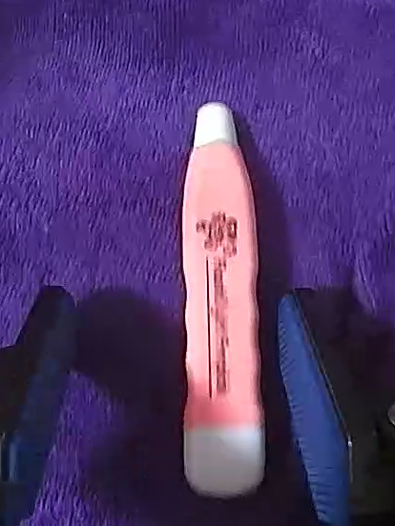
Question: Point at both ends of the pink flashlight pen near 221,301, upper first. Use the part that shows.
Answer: 212,104 and 226,497

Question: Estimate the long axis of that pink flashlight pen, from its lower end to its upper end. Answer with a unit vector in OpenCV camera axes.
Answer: (-0.02, -0.95, 0.31)

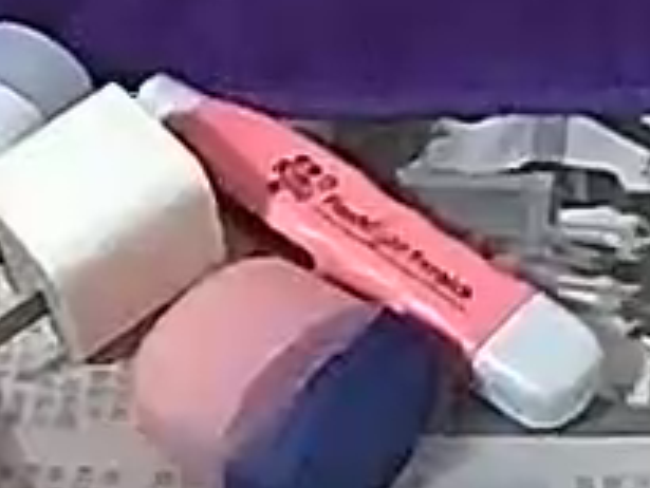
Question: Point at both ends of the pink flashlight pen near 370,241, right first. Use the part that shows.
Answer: 599,395 and 142,85

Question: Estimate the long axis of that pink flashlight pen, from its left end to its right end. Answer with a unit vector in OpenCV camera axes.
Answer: (0.74, 0.51, -0.43)

